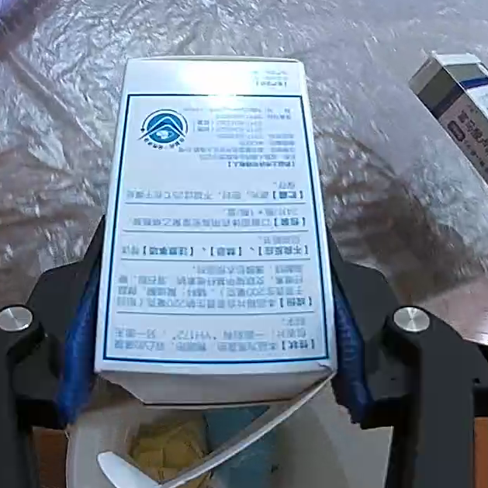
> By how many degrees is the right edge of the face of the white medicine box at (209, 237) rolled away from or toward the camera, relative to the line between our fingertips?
1° away.
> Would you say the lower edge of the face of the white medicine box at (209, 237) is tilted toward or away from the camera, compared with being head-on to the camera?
Toward.
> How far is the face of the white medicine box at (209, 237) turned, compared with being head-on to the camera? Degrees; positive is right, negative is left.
1
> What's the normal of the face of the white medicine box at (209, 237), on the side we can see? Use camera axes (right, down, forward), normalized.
[0.09, -0.34, -0.94]
